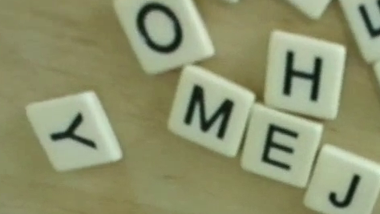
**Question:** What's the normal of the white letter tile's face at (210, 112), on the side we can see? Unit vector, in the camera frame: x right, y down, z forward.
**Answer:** x=-0.36, y=0.22, z=-0.91

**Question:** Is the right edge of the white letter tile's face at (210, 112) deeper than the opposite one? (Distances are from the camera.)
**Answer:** no

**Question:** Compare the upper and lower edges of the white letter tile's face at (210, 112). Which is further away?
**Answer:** the lower edge

